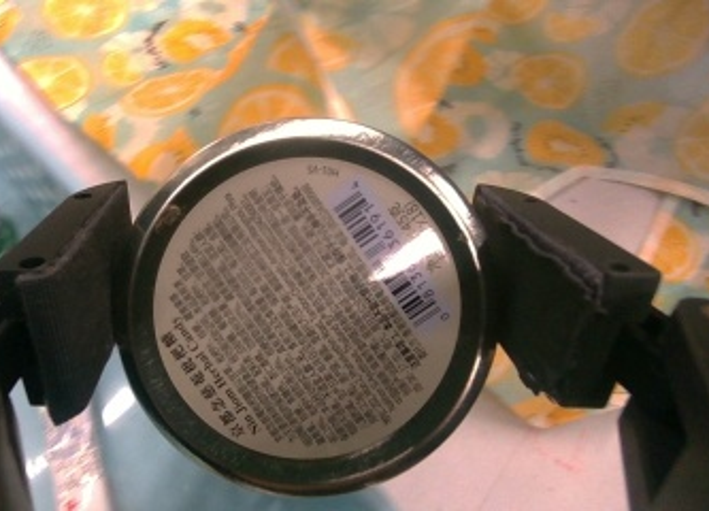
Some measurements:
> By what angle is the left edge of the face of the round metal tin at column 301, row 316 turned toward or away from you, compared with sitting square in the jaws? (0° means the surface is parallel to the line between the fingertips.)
0°
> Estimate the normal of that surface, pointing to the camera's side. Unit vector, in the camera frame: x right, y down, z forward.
[0.19, 0.03, -0.98]
